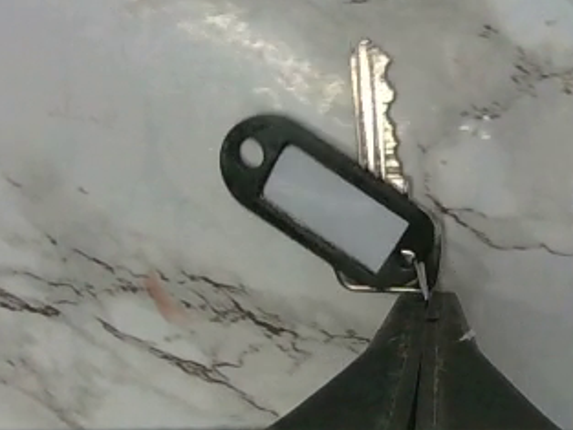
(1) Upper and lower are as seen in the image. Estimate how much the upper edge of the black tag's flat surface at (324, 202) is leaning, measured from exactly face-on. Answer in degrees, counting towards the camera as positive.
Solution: 18
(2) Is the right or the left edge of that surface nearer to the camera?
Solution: The right edge
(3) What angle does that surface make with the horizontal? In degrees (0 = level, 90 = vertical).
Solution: 2 deg
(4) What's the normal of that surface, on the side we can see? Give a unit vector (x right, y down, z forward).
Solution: [-0.36, 0.31, -0.88]
